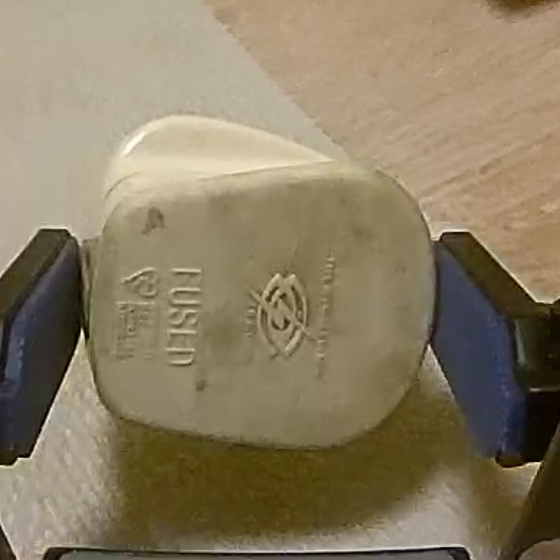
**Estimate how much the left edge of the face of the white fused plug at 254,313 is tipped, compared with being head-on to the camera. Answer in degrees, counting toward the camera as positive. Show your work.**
Normal (right, down, forward): [0.08, 0.32, -0.95]
Result: 4

